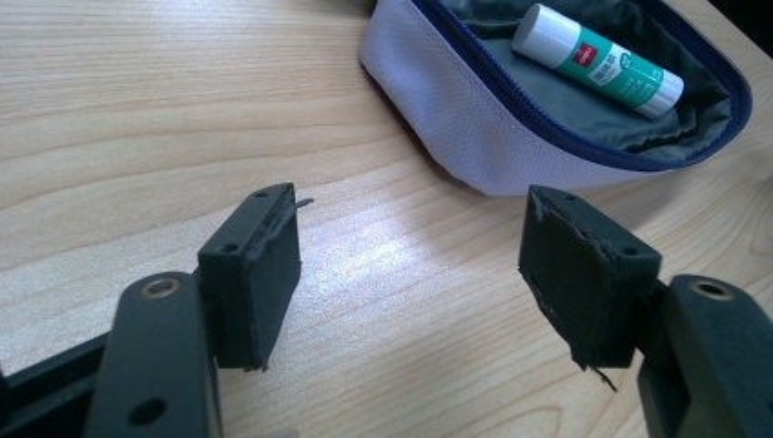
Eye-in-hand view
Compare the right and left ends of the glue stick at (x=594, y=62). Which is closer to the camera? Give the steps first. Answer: Ends: right (x=674, y=104); left (x=520, y=23)
Axis, left to right (right, down, forward): [0.92, 0.34, 0.20]
Result: The left end
